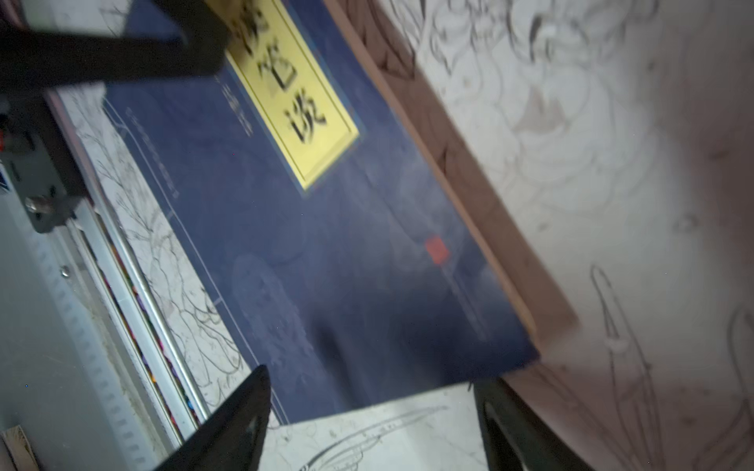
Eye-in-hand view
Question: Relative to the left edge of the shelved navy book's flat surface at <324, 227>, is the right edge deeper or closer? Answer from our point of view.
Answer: Closer.

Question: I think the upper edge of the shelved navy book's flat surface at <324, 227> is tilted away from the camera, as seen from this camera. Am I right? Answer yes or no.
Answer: No.

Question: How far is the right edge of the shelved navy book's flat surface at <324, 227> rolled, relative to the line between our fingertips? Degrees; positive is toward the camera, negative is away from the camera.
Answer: 27

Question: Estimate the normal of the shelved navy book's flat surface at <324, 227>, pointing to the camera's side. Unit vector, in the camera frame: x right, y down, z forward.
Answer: [-0.42, 0.22, -0.88]

